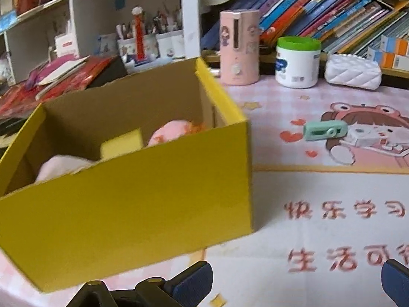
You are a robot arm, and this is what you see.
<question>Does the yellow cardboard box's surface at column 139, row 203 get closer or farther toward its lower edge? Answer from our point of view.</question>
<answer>Farther.</answer>
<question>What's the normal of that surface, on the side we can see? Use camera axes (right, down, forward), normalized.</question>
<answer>[0.21, 0.53, -0.82]</answer>
